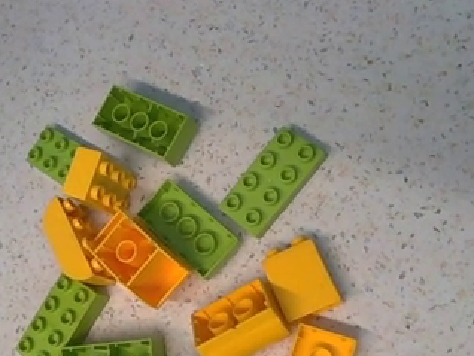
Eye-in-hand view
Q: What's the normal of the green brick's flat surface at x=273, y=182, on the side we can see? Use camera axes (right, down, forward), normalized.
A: [-0.27, -0.31, -0.91]
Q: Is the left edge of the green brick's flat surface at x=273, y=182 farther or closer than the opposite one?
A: farther
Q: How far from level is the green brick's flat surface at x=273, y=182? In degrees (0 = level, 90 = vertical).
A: 1°
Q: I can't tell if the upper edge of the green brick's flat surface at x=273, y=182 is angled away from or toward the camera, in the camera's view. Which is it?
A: away from the camera
